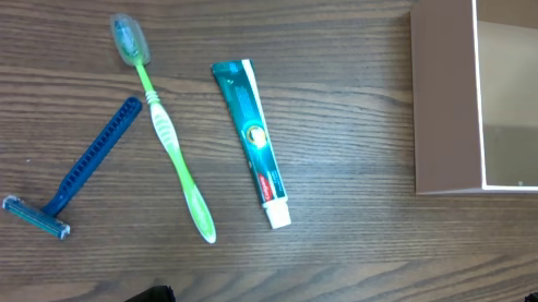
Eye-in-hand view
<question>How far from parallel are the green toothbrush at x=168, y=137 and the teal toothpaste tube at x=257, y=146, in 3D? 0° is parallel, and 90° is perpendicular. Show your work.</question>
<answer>Ends: upper x=118, y=14; lower x=212, y=243
Axis, lower to upper (right, down, forward): x=-0.36, y=-0.93, z=0.13
Other ends: upper x=230, y=60; lower x=282, y=226
Other axis, lower to upper: x=-0.28, y=-0.94, z=0.21
Result: 7 degrees.</answer>
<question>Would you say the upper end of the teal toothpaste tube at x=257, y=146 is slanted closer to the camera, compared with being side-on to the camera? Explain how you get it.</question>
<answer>Ends: upper x=230, y=60; lower x=282, y=226
Axis, lower to upper (right, down, forward): x=-0.28, y=-0.94, z=0.21
Result: No.</answer>
